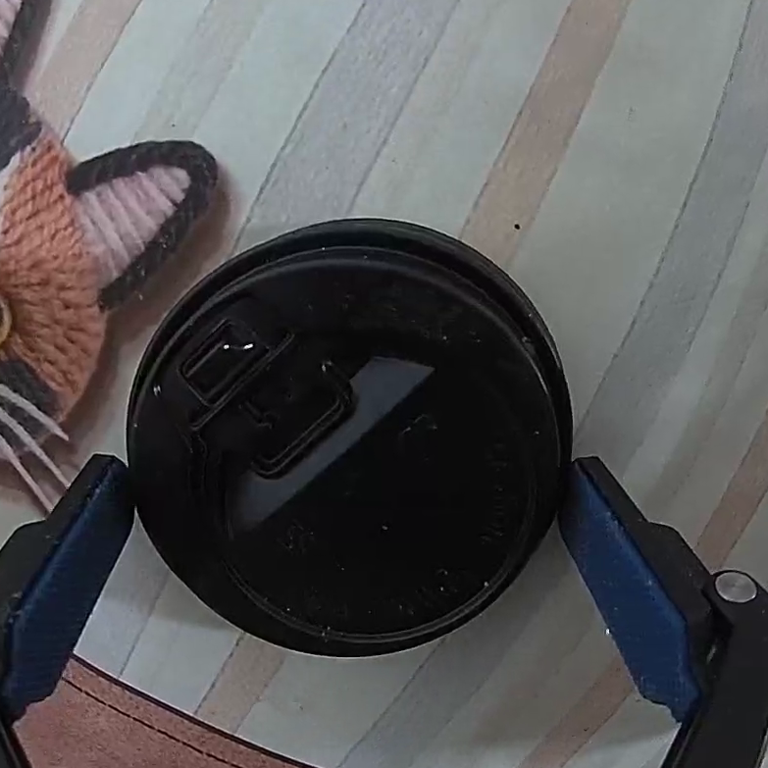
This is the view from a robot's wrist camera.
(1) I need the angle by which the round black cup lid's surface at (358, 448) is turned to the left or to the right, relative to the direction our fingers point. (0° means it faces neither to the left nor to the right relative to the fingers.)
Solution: To the left by 5°
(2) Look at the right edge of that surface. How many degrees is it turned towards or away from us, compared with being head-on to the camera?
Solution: Towards us by 2°
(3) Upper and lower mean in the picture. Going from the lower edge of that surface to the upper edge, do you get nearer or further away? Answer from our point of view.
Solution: Nearer
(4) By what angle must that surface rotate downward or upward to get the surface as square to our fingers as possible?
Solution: Turn it downward by 10°
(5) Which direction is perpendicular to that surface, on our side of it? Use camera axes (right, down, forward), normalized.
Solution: [0.01, 0.24, -0.97]
